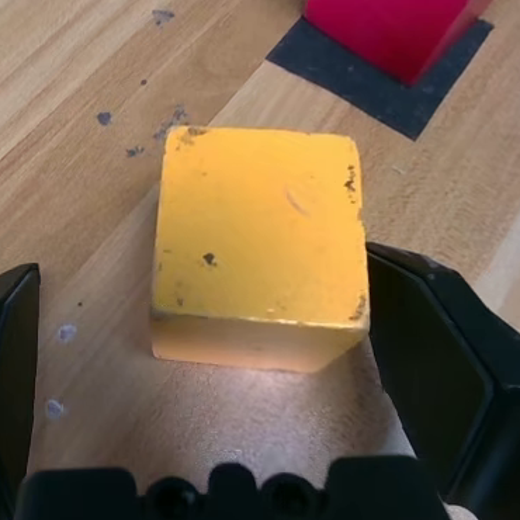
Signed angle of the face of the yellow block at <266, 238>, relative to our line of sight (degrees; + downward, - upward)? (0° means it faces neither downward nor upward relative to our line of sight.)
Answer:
-24
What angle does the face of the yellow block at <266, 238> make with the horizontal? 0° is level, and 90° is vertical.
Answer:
1°
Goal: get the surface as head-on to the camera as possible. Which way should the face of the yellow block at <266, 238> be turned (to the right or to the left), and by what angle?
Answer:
Turn it to the left by 12°
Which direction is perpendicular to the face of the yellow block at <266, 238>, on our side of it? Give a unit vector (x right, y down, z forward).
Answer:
(0.18, -0.36, -0.92)
